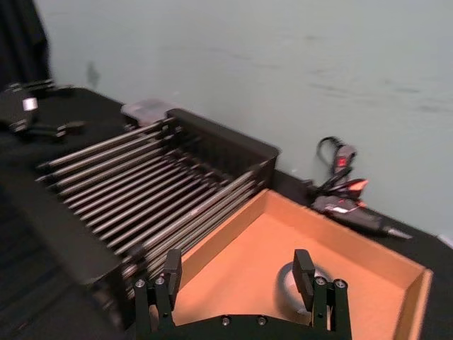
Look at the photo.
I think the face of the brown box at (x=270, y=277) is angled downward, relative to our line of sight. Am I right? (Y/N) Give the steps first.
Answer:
Normal (right, down, forward): [0.05, -0.83, -0.55]
Result: N
